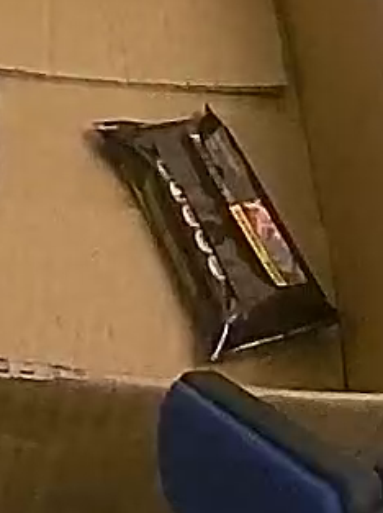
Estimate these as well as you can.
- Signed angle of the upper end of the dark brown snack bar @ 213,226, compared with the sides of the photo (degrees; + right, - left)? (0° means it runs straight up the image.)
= -30
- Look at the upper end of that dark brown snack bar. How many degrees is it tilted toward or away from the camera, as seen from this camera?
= away by 31°
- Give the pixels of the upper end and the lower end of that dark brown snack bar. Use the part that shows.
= 137,97 and 286,356
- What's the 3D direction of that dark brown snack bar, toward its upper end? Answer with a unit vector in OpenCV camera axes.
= [-0.43, -0.75, 0.50]
